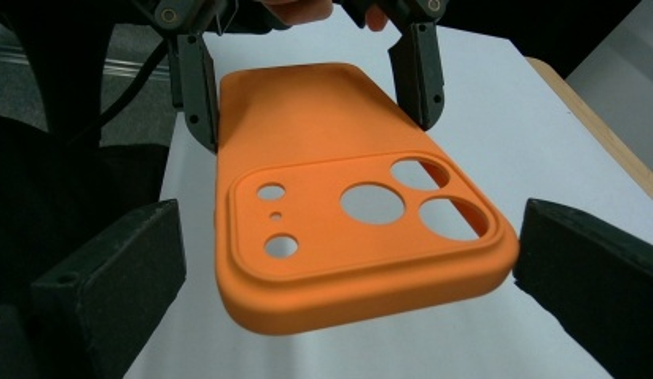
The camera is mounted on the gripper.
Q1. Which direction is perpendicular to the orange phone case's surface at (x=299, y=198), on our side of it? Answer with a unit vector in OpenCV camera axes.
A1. [0.02, -0.79, -0.62]

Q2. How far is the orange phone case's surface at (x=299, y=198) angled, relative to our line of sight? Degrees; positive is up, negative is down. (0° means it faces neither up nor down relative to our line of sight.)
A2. 51

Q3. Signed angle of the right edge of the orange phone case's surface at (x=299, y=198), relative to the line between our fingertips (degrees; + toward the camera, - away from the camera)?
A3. 0

